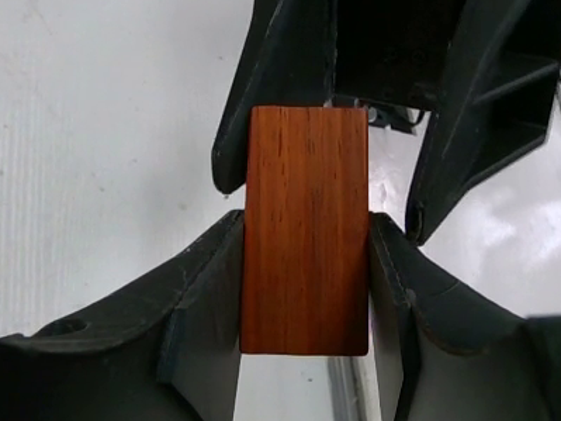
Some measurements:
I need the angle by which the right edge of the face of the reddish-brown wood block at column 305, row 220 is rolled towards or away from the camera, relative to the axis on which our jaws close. towards the camera by 1°
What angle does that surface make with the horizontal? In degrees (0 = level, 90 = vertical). 40°
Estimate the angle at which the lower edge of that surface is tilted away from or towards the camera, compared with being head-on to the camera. towards the camera by 11°
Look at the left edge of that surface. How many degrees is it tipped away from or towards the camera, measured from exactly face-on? away from the camera by 4°
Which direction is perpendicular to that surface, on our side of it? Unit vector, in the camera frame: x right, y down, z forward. (-0.11, -0.21, -0.97)
